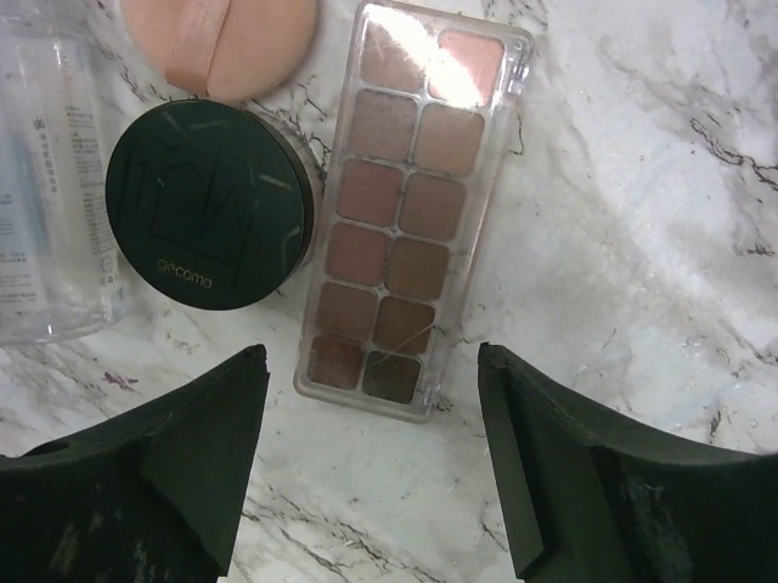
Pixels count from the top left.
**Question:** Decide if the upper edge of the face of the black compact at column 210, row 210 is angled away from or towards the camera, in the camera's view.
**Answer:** towards

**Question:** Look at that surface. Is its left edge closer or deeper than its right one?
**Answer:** deeper

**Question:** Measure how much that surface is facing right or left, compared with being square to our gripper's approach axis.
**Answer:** 6° left

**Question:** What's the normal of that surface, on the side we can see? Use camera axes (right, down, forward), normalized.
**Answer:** [-0.11, 0.29, -0.95]

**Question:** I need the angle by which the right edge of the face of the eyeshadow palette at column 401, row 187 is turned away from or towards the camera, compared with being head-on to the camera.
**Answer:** 5° towards

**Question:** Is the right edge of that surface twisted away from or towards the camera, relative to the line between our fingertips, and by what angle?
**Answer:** 5° towards

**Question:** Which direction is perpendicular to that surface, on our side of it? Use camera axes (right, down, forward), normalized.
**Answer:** [-0.11, 0.25, -0.96]

